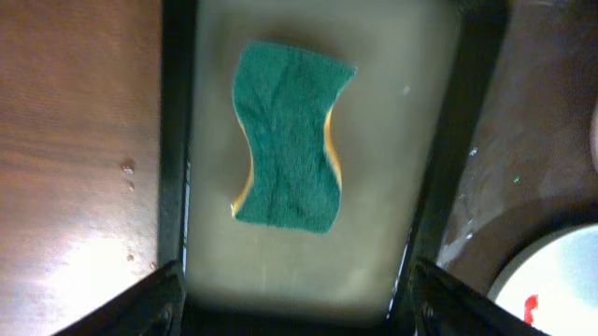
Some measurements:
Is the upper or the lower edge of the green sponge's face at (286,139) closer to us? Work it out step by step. Normal (right, down, forward): x=0.01, y=0.25, z=-0.97
Result: the upper edge
